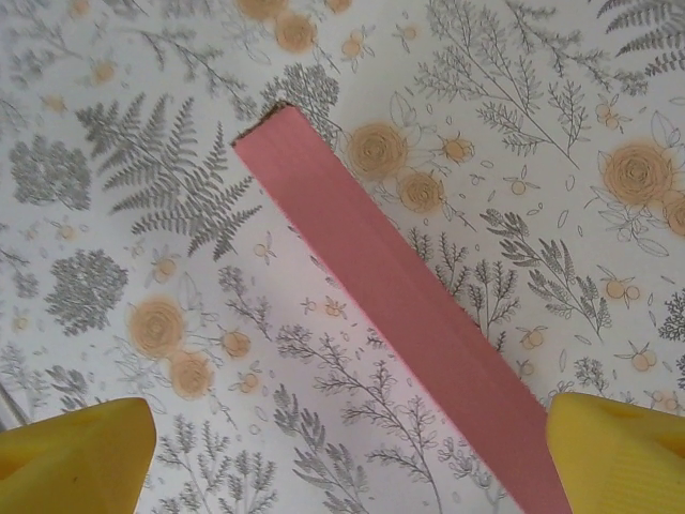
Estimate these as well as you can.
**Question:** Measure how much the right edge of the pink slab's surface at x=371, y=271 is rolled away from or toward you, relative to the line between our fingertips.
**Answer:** Toward me by 1 degree.

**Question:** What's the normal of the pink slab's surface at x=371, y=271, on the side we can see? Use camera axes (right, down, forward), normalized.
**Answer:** [-0.02, -0.06, -1.00]

